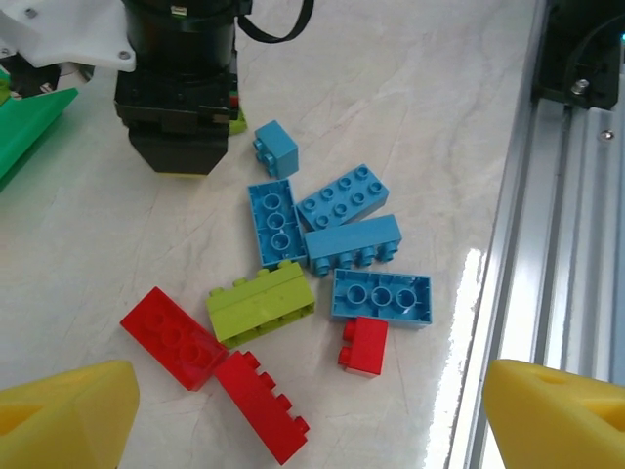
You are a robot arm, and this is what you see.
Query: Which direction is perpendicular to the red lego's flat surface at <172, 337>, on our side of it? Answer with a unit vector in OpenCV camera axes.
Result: [0.09, -0.45, -0.89]
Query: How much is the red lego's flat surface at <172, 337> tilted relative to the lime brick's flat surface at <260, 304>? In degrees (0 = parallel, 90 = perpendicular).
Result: 5 deg
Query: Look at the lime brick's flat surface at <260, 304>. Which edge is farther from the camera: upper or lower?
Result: The upper edge
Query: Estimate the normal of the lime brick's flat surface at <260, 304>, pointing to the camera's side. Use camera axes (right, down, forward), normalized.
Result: [0.02, -0.40, -0.91]
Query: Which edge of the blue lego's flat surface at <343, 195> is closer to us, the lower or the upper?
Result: The lower edge
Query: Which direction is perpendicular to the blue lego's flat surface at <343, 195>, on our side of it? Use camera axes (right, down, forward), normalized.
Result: [0.02, -0.41, -0.91]
